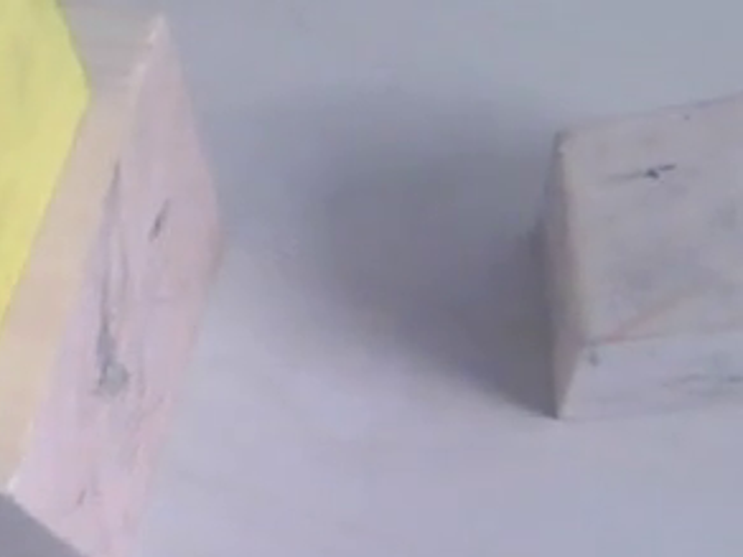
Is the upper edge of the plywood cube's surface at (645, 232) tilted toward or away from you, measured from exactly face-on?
Away from me

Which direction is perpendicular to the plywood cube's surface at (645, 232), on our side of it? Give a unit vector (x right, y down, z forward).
[-0.08, -0.39, -0.92]

